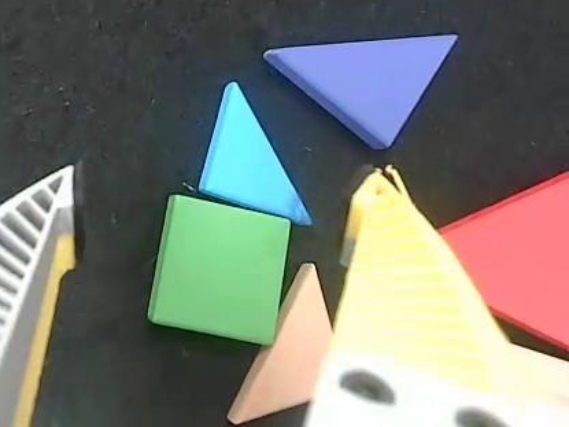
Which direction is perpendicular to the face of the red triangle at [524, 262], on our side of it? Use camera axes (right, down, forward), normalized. x=0.41, y=0.01, z=-0.91
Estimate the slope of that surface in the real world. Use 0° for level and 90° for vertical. 2°.
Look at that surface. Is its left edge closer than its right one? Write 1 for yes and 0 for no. 1
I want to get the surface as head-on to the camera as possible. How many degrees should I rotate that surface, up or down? Turn it 3° up.
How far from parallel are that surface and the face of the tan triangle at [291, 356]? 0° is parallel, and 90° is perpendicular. 3°.
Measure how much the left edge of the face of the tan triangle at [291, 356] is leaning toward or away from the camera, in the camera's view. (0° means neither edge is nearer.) 25° toward the camera.
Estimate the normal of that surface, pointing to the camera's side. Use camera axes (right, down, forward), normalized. x=0.41, y=-0.04, z=-0.91
